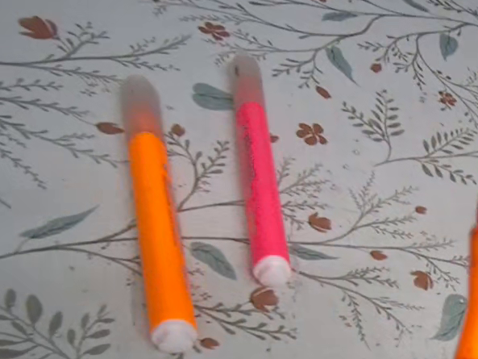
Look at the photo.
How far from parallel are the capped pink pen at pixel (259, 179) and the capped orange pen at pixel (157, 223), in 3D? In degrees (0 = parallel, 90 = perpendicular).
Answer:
5 degrees
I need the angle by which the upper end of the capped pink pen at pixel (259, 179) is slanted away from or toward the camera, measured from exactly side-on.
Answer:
49 degrees away from the camera
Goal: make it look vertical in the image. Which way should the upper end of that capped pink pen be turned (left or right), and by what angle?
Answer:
turn it 7 degrees right
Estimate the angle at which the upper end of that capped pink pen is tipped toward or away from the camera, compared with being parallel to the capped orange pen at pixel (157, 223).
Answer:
0 degrees
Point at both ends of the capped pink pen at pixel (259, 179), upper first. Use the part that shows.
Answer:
(245, 56) and (272, 287)
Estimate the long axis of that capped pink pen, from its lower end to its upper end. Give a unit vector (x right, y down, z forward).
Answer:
(-0.02, -0.67, 0.74)
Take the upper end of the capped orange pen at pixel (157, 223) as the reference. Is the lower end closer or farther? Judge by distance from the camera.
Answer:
closer
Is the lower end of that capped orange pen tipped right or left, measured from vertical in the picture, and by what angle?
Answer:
8 degrees right
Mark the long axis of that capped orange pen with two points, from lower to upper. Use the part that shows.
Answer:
(176, 353) and (135, 77)
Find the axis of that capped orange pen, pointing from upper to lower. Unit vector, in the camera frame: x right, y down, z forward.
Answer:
(0.12, 0.66, -0.74)
